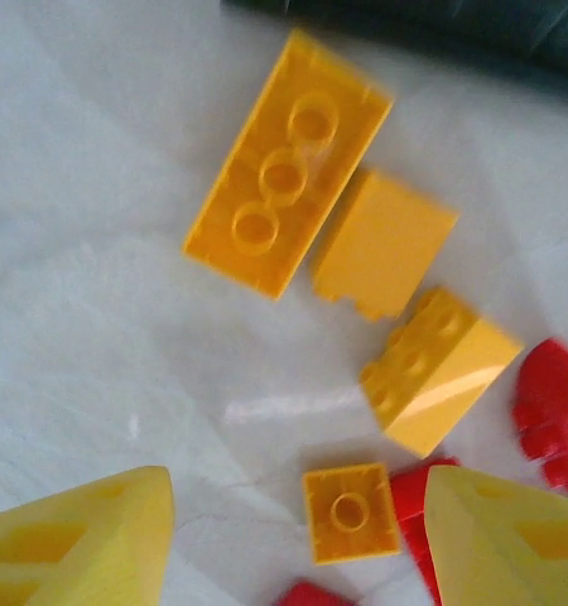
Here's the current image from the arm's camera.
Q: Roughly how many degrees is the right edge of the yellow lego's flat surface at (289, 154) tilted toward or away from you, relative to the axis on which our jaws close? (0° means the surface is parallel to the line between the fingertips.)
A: away by 4°
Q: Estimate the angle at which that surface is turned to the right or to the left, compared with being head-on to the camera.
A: right by 4°
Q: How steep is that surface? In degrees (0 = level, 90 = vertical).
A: 2°
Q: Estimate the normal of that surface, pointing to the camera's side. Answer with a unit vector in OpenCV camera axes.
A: (0.06, 0.34, -0.94)
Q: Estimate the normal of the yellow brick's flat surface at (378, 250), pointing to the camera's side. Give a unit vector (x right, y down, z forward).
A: (0.07, 0.36, -0.93)
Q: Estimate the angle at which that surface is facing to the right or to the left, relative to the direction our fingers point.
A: right by 5°
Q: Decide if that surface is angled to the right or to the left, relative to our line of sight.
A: right
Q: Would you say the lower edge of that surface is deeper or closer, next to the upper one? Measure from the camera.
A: deeper
